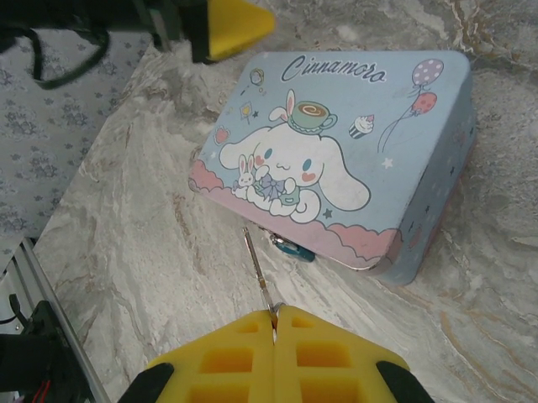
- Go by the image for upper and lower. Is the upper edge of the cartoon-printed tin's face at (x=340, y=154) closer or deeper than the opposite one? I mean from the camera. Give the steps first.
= Normal (right, down, forward): x=-0.56, y=-0.33, z=-0.76
Result: Deeper.
